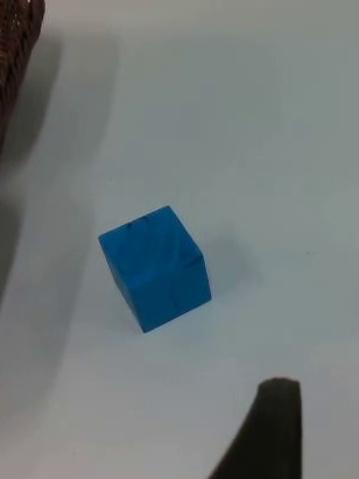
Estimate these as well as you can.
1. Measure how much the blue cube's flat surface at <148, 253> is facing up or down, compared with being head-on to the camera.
Up by 39 degrees.
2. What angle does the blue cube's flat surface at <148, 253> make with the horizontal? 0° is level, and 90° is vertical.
0 degrees.
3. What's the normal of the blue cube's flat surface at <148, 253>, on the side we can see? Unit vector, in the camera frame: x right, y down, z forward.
(-0.15, -0.63, -0.76)
